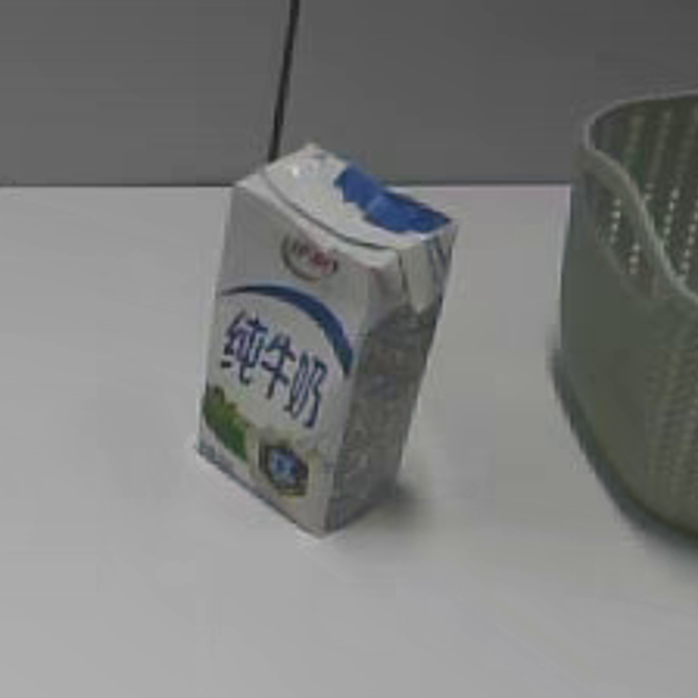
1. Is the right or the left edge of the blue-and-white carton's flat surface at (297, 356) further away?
left
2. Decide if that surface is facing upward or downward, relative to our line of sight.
down
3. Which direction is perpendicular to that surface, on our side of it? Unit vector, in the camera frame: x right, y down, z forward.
[-0.70, 0.25, -0.67]
